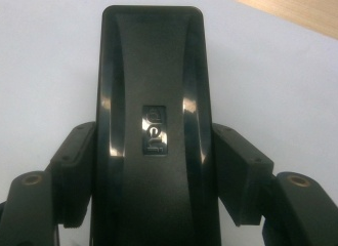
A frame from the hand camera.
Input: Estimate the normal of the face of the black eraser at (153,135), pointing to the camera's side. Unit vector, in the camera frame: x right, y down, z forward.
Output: (0.14, -0.24, -0.96)
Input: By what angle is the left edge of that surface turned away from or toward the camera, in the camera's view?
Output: 4 degrees toward
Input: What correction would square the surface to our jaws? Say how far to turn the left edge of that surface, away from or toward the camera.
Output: turn it 2 degrees toward the camera
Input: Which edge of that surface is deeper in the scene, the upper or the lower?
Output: upper
